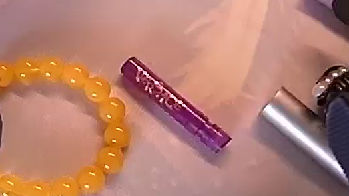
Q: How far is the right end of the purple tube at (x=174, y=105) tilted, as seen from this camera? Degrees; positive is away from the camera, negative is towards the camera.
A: -5
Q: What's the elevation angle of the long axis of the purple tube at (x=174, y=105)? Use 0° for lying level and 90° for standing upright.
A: 1°
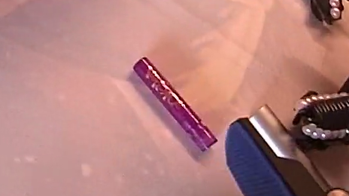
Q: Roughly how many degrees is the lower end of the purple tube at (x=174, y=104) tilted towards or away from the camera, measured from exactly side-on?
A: Towards by 5°
